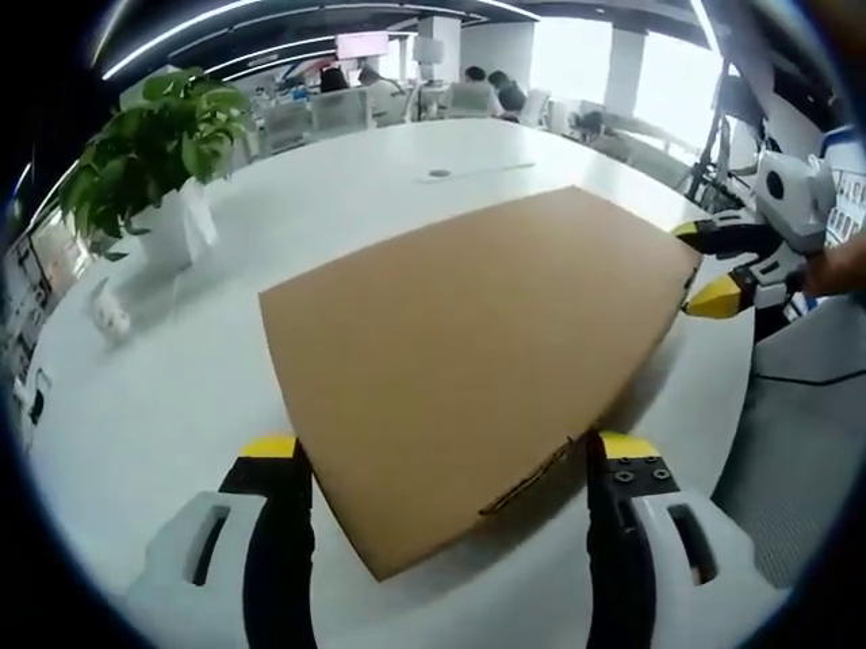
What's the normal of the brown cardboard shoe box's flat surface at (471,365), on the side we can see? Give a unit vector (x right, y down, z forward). (-0.03, -0.66, -0.75)
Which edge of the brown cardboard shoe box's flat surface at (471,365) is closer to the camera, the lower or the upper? lower
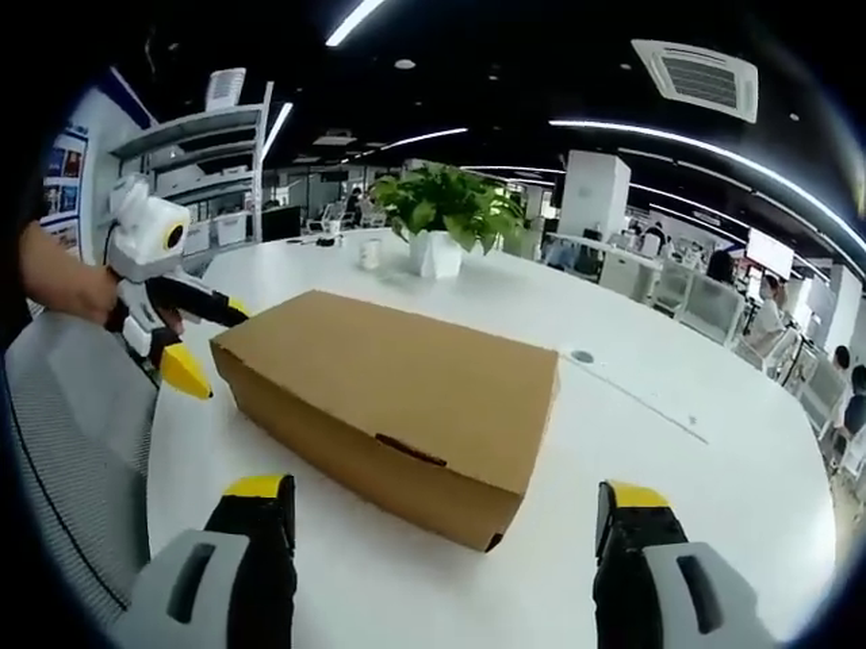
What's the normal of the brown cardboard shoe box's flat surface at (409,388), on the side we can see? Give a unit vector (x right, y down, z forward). (0.06, -0.91, -0.42)
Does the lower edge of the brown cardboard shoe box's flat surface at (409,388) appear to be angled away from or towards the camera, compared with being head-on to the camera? towards
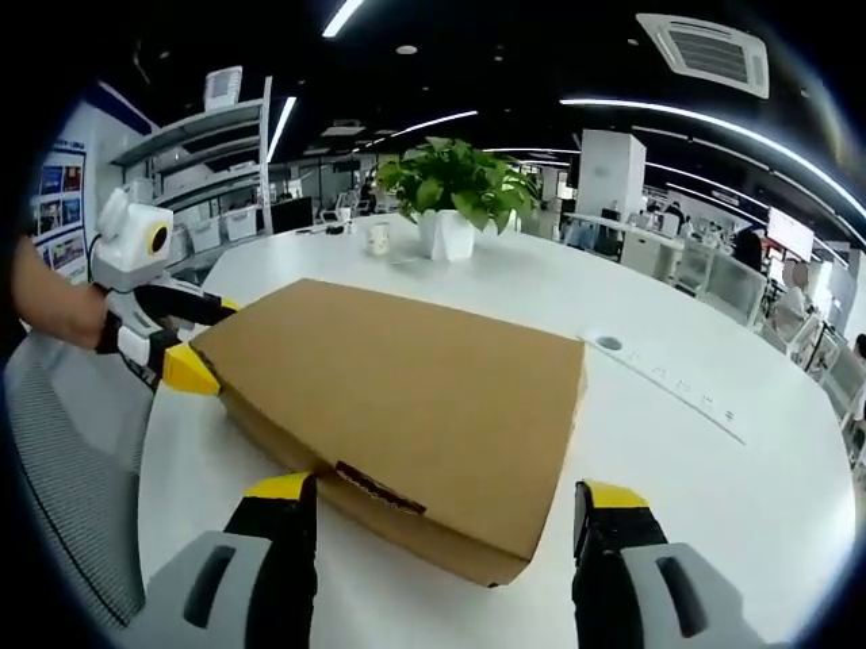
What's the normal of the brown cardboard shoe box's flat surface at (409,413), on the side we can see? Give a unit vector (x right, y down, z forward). (-0.02, -0.87, -0.48)
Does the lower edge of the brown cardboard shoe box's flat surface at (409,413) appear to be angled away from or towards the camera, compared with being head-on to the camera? towards
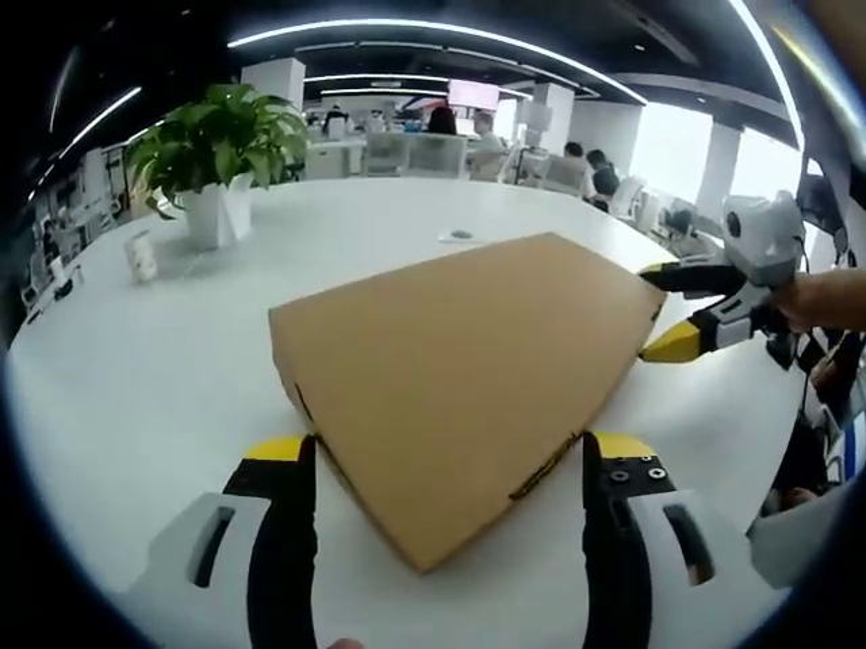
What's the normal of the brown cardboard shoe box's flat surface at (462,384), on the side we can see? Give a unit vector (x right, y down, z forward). (0.07, -0.77, -0.64)
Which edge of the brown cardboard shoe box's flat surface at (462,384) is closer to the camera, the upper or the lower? lower
